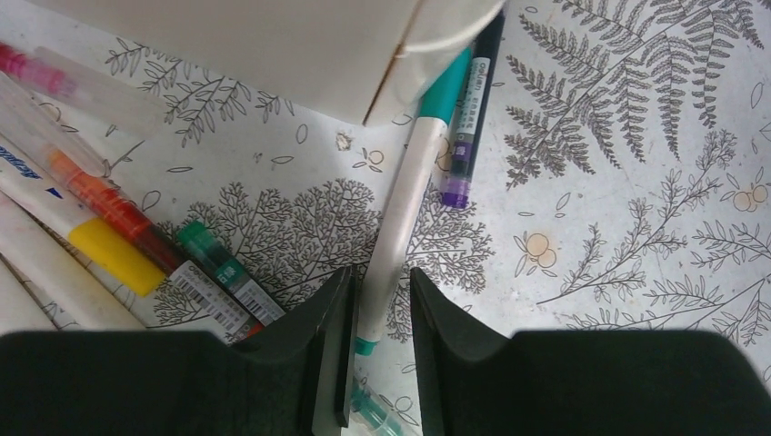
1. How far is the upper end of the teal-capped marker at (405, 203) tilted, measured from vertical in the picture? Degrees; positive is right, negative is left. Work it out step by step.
Ends: upper (456, 45); lower (357, 353)
Result: 18
